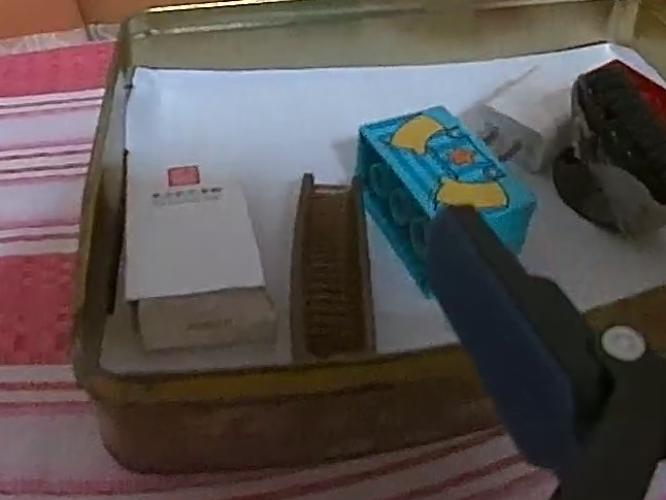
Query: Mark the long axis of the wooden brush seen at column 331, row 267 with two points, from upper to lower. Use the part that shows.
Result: column 327, row 173 and column 331, row 361
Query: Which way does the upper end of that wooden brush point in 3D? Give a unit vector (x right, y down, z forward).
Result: (-0.03, -0.66, 0.75)
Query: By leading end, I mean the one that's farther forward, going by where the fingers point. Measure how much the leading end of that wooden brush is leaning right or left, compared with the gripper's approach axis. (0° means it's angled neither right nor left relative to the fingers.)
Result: 12° right
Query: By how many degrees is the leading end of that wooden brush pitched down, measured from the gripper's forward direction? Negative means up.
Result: -7
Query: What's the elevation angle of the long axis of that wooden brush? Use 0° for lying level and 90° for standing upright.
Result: 6°
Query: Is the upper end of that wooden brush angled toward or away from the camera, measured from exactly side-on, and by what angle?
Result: 48° away from the camera
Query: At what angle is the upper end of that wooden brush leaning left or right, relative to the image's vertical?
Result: 1° left
